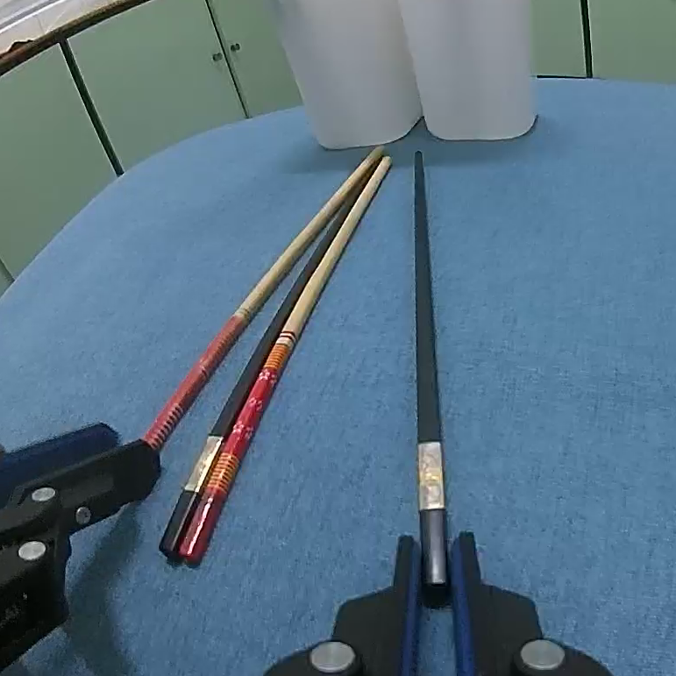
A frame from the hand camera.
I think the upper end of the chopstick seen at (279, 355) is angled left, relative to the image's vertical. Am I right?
no
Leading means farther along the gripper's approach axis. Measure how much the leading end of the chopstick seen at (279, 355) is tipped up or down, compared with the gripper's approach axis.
up by 38°
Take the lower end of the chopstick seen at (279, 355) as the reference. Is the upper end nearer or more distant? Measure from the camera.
more distant
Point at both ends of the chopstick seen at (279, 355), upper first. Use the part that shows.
(390, 158) and (186, 561)
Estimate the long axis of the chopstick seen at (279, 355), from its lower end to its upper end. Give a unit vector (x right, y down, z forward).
x=0.30, y=-0.68, z=0.67
